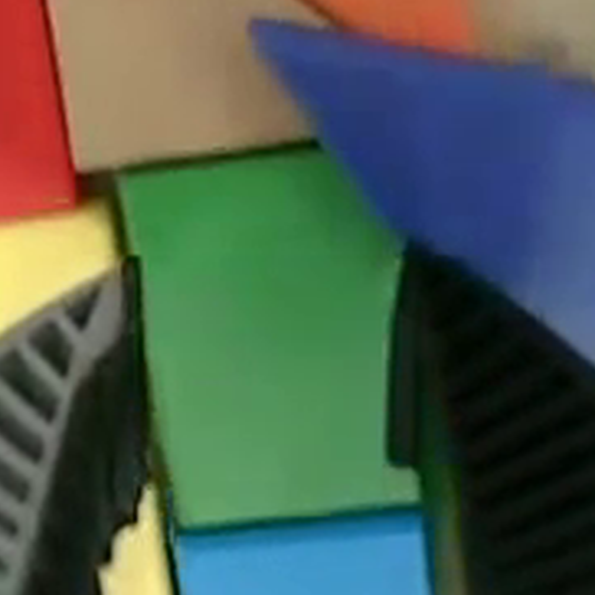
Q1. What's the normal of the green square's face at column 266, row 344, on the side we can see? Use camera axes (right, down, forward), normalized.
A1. x=-0.01, y=0.46, z=-0.89

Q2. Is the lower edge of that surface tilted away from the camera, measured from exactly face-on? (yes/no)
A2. yes

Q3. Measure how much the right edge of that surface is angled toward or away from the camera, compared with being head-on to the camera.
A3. toward the camera by 2 degrees

